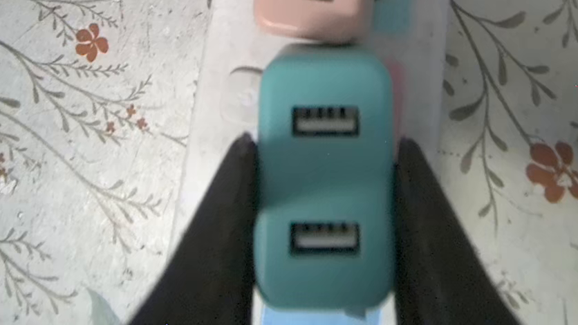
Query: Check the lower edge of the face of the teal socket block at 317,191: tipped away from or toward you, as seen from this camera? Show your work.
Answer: Normal (right, down, forward): [-0.05, 0.25, -0.97]
Result: away from me
